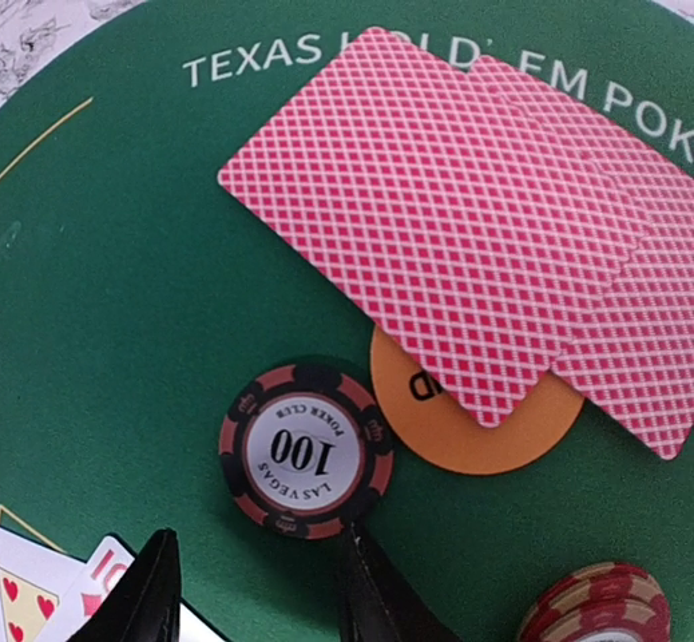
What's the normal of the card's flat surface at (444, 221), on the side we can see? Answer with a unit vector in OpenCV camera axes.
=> (-0.14, -0.17, -0.98)
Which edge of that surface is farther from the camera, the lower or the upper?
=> The upper edge
